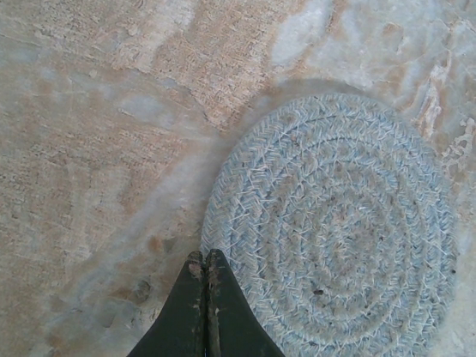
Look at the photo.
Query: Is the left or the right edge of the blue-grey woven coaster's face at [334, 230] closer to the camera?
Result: The left edge.
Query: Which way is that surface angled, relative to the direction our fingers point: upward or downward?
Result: Upward.
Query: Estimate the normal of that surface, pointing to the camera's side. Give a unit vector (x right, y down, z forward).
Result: (0.40, 0.00, -0.92)
